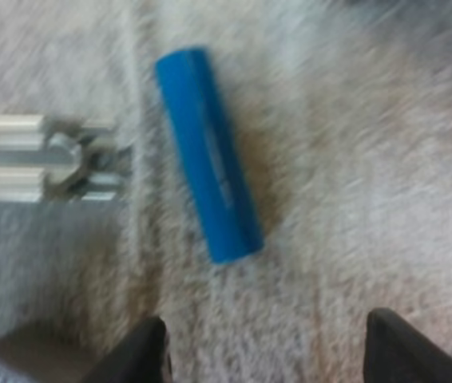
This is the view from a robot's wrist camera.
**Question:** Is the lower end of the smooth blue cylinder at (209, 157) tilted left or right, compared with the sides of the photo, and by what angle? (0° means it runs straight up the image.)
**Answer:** Right by 16 deg.

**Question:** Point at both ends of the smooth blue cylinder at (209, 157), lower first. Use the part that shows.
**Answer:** (239, 258) and (179, 50)

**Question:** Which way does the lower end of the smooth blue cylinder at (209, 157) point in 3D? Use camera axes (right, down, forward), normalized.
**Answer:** x=0.28, y=0.96, z=0.02

